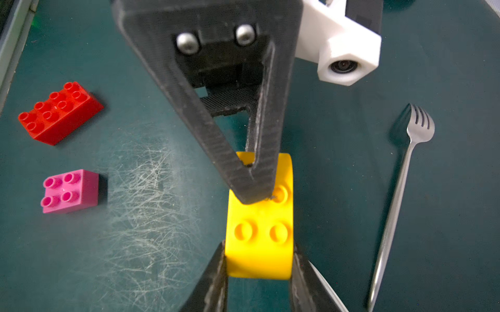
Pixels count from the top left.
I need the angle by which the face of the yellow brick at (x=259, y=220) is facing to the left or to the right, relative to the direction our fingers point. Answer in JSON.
{"direction": "left", "degrees": 1}
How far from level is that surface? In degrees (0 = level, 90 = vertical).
4°
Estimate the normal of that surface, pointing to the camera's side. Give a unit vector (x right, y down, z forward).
x=-0.03, y=-0.27, z=-0.96
